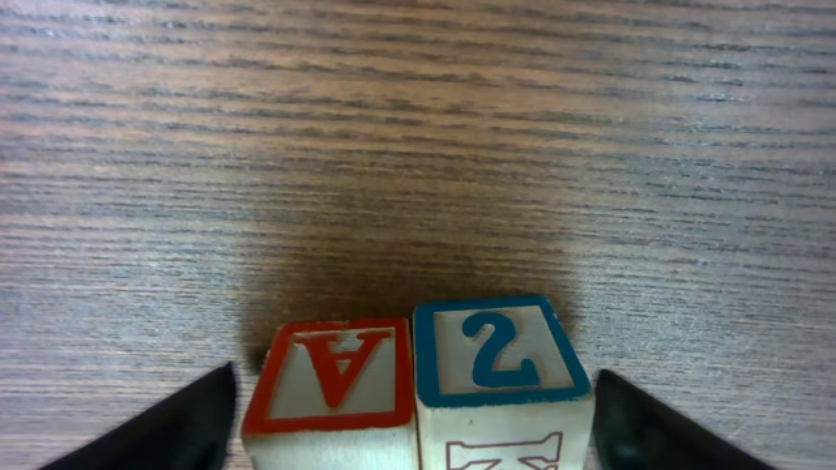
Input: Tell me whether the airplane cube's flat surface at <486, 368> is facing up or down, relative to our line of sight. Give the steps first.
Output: Normal (right, down, forward): x=-0.03, y=-0.85, z=-0.52
Result: Up.
